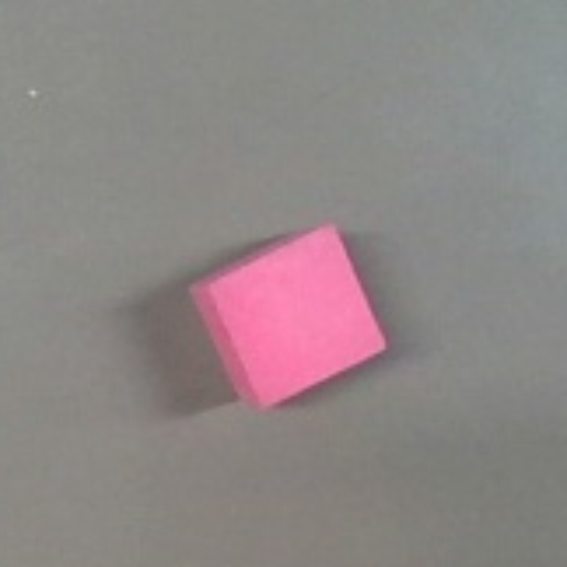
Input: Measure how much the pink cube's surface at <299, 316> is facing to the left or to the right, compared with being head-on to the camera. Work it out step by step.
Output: Normal (right, down, forward): [0.18, -0.01, -0.98]
Result: Right by 11°
